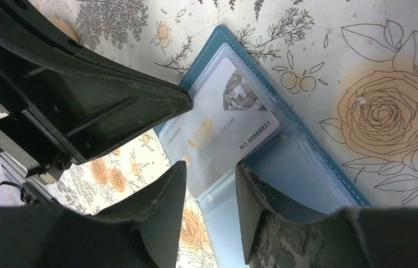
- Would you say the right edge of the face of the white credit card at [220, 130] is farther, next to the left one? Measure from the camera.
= no
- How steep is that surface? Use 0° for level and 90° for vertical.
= 6 degrees
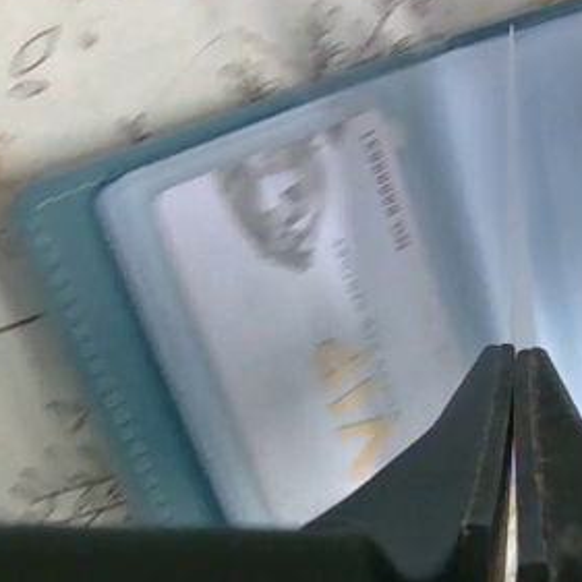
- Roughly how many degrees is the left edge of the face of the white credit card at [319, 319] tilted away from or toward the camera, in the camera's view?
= toward the camera by 35 degrees
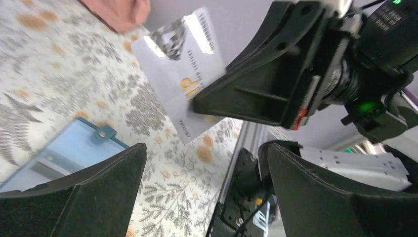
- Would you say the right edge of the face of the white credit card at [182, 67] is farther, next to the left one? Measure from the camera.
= yes
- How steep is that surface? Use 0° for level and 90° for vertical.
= 57 degrees
